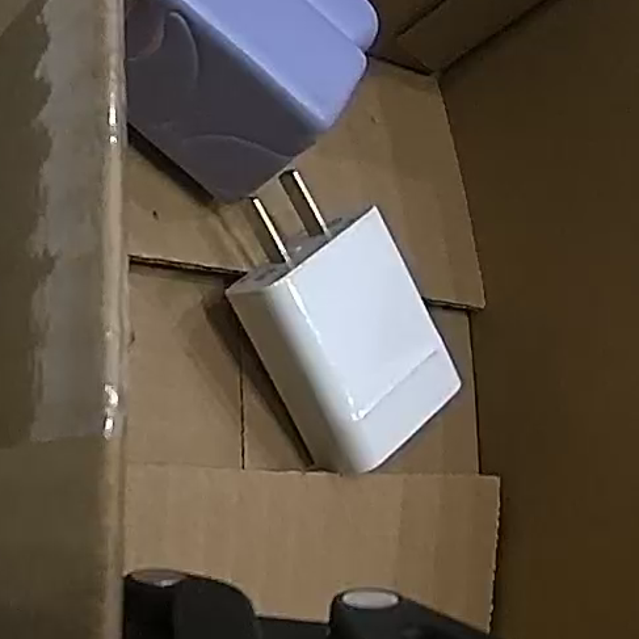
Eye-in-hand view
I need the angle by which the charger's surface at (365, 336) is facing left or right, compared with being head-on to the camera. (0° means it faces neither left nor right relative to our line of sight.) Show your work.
Normal (right, down, forward): [0.60, -0.15, -0.79]
Result: Right by 40°.
